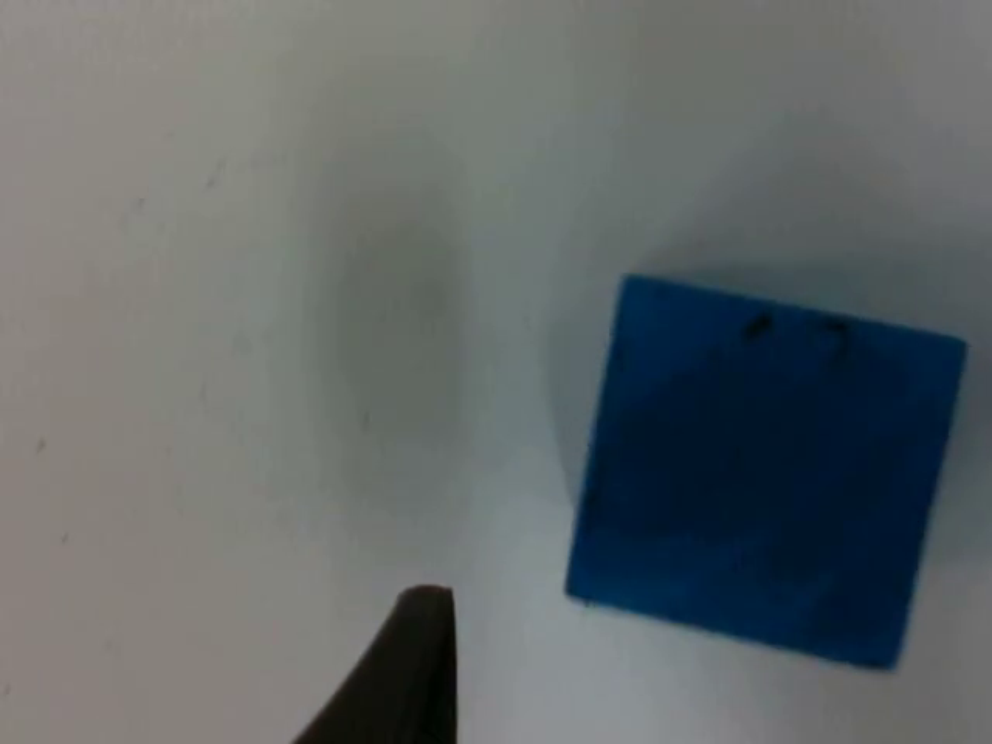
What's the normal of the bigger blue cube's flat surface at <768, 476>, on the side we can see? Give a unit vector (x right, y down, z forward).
(-0.15, 0.01, -0.99)

